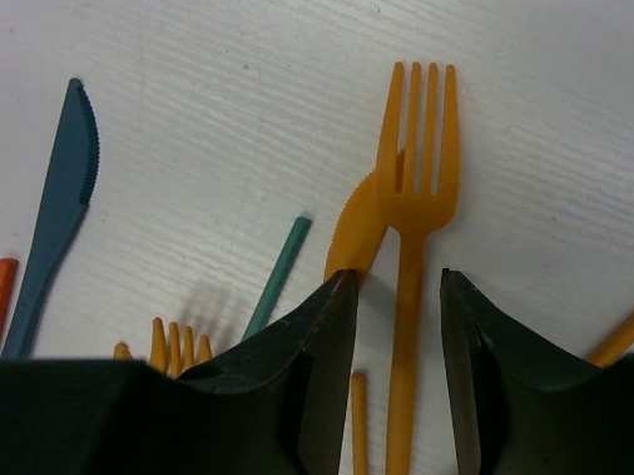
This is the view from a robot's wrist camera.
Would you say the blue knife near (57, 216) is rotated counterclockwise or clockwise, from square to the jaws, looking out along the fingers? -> CW
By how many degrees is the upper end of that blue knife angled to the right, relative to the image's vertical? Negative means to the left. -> 16
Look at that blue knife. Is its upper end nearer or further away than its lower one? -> nearer
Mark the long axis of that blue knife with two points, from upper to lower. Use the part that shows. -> (94, 85) and (17, 358)
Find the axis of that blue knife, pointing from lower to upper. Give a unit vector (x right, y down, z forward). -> x=0.35, y=-0.89, z=-0.29
